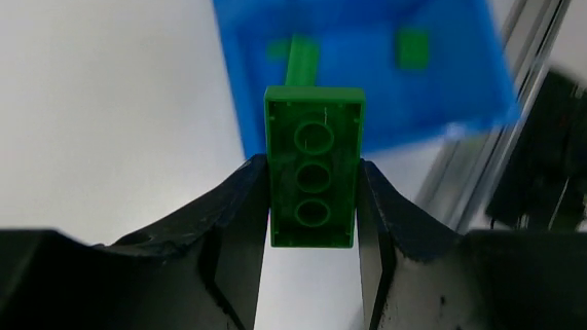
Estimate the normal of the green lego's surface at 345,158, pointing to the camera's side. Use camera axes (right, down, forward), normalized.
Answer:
(-0.05, 0.52, -0.85)
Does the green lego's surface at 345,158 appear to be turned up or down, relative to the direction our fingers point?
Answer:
up
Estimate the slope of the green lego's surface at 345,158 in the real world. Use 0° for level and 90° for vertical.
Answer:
33 deg
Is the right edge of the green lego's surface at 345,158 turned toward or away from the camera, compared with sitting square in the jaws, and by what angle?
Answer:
2 deg away
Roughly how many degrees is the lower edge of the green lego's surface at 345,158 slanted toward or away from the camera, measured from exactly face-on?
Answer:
30 deg away
